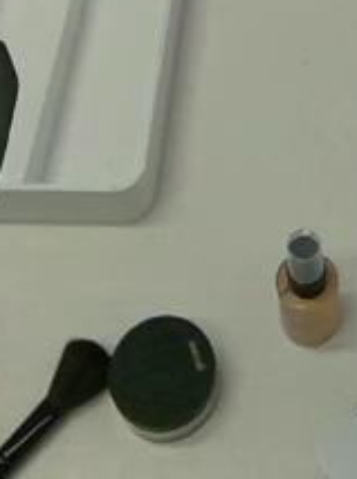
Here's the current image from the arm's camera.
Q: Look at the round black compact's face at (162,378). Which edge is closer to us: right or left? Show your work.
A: Normal (right, down, forward): x=-0.16, y=-0.37, z=-0.91
Result: the right edge
